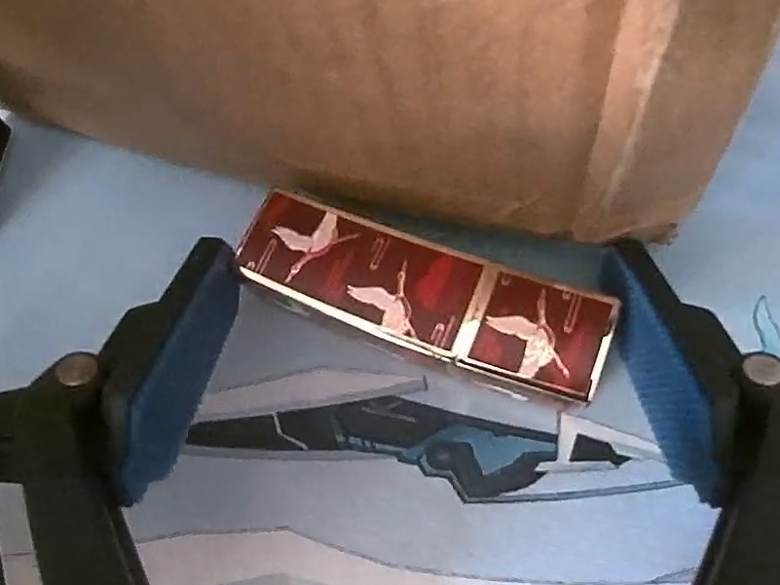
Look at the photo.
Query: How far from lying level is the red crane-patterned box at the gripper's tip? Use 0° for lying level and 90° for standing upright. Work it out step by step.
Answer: Ends: left <249, 222>; right <605, 361>
Axis, right to left (right, down, forward): [-0.89, -0.37, 0.26]
Up: [-0.15, -0.30, -0.94]
Result: 0 degrees
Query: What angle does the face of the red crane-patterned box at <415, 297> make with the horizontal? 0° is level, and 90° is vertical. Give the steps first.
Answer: Normal (right, down, forward): [-0.15, -0.30, -0.94]
Up: [-0.15, -0.30, -0.94]
Result: 0 degrees
